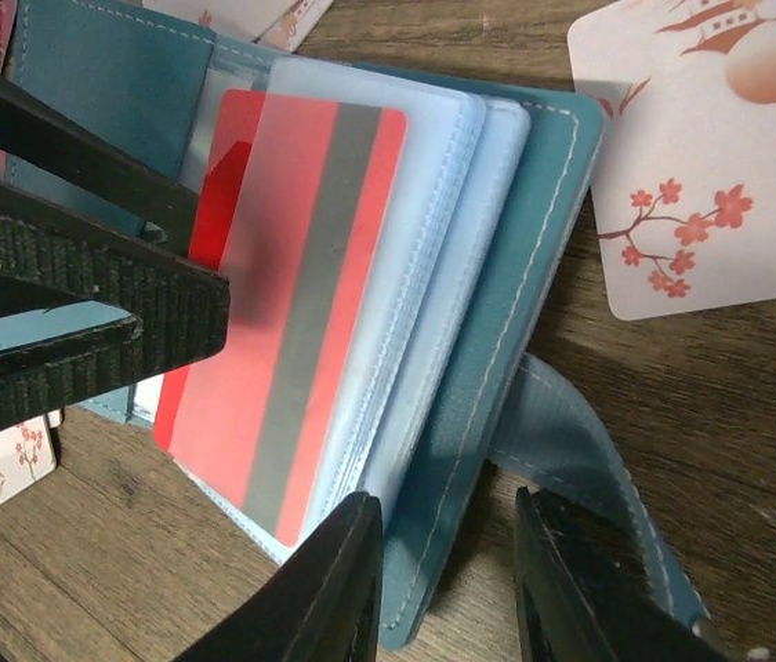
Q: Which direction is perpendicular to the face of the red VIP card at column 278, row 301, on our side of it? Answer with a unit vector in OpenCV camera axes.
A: [-0.60, -0.02, -0.80]
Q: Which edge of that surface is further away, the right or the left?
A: Left
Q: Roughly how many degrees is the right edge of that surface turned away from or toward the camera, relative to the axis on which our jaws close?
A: 31° toward
